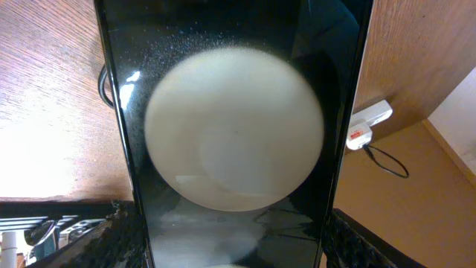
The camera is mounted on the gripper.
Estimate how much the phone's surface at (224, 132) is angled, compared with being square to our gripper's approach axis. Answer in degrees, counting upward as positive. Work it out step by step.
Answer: Normal (right, down, forward): [0.04, 0.35, -0.93]
Fingers: [0.00, -0.44, 0.90]
Result: 5
